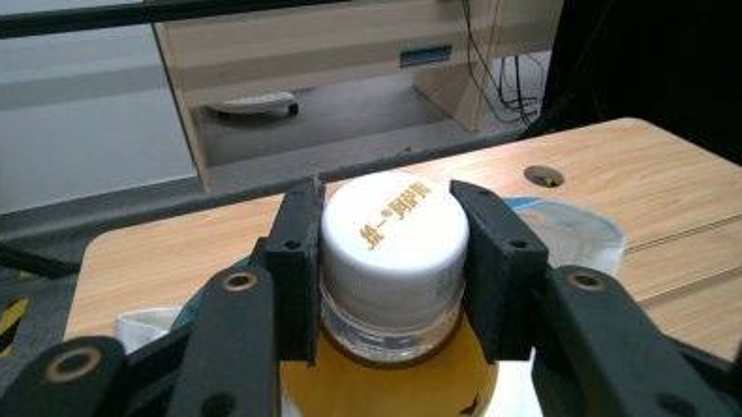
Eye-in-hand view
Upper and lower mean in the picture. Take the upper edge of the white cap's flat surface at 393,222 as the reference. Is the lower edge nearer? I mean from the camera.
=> Yep.
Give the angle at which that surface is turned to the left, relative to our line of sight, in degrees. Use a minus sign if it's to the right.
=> -4
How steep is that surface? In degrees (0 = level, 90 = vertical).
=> 5°.
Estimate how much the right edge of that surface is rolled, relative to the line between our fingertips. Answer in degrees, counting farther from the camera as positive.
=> -2
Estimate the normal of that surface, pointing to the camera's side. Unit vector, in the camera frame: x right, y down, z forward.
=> (0.01, -0.73, -0.69)
